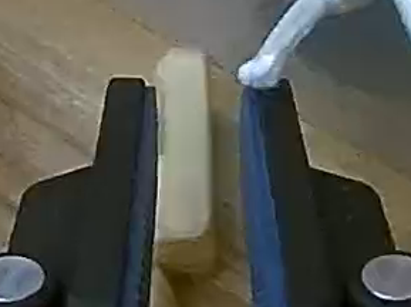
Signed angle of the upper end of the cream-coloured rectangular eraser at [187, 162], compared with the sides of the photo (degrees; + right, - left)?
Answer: -1
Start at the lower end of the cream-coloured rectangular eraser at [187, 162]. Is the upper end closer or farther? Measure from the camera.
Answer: farther
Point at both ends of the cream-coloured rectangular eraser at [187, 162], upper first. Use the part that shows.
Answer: [185, 48] and [190, 275]
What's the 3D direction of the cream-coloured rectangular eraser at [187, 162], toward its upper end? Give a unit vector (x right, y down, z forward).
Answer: [-0.03, -0.91, 0.42]
